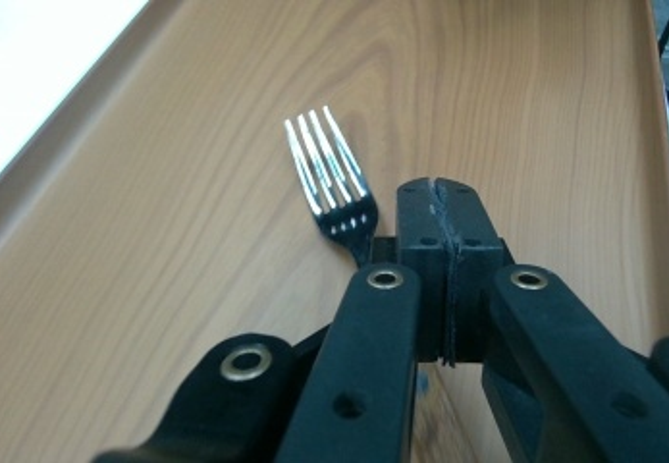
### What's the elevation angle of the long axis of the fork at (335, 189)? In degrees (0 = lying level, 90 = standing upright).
5 degrees

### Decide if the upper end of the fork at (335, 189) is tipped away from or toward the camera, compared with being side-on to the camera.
away from the camera

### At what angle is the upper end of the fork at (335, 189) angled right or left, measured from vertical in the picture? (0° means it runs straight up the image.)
25 degrees left

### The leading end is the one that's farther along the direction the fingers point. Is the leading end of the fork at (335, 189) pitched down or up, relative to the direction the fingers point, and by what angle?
35 degrees up

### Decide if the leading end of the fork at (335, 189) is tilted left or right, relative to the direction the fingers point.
left

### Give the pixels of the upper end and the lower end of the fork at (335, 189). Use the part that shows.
(300, 114) and (369, 261)

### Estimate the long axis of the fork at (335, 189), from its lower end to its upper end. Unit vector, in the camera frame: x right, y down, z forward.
[-0.31, -0.72, 0.62]

